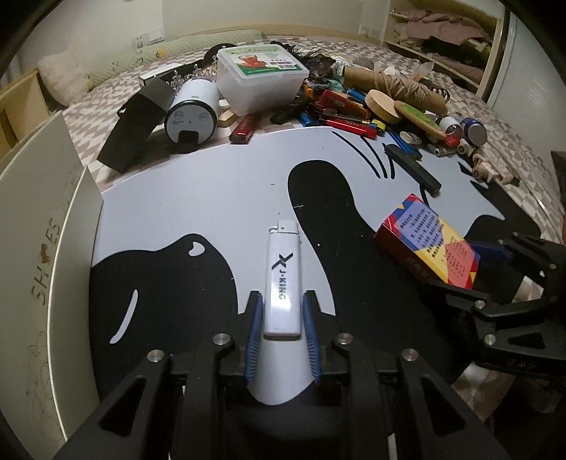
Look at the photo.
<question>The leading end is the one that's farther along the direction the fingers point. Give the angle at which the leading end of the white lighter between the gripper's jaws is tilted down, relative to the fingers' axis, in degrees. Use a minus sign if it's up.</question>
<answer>-40</answer>
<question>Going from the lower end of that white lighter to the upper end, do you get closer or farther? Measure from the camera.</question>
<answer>farther</answer>
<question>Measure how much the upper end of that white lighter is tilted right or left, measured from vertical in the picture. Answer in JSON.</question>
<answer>{"direction": "none", "degrees": 0}</answer>
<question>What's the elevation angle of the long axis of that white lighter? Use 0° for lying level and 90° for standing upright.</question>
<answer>2 degrees</answer>
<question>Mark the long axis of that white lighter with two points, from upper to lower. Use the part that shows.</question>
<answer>(282, 220) and (283, 339)</answer>
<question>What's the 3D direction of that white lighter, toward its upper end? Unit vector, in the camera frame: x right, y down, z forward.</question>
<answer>(-0.01, -0.78, 0.62)</answer>
